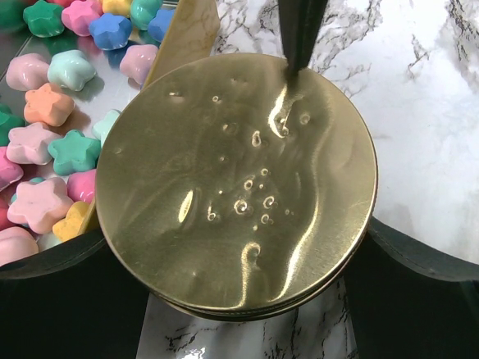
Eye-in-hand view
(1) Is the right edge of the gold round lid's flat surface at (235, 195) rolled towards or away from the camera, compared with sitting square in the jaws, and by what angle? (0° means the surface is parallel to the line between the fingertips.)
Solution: Towards the camera by 1°
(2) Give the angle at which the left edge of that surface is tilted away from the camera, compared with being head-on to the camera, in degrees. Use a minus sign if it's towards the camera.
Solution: 6
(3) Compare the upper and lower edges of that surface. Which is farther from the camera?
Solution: The upper edge
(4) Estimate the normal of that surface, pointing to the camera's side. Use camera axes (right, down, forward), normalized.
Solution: x=-0.09, y=-0.37, z=-0.92
